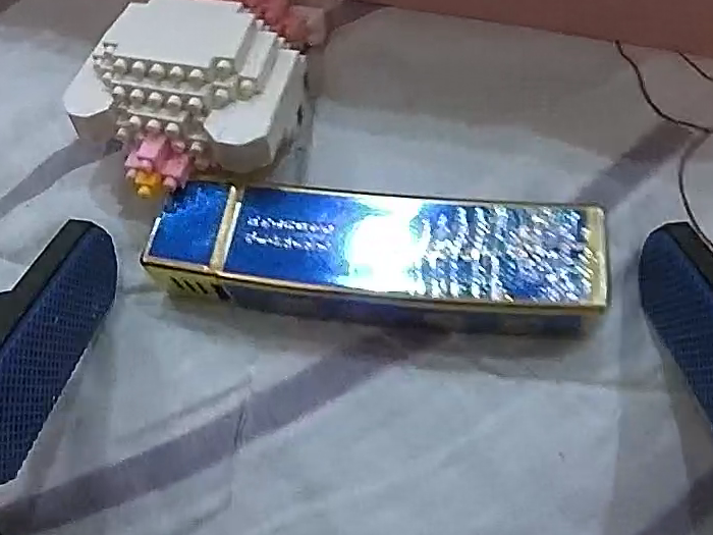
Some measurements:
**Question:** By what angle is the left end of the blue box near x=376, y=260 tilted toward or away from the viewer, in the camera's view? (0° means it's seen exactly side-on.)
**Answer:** 7° away from the viewer.

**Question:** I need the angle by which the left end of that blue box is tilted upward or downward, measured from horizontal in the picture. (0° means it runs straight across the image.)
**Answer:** 6° upward.

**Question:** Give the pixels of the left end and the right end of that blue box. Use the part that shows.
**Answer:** x=146, y=225 and x=608, y=275

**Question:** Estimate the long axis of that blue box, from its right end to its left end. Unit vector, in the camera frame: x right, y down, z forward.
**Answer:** x=-0.98, y=-0.12, z=0.13

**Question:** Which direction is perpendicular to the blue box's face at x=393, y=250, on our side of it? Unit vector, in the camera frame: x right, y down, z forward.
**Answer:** x=-0.09, y=-0.30, z=-0.95

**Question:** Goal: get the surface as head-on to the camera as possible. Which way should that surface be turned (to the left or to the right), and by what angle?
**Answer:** Turn it 3° to the right.

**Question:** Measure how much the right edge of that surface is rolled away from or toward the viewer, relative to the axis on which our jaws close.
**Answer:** 4° toward the viewer.

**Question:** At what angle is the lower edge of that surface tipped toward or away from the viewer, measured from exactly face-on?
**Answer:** 19° toward the viewer.

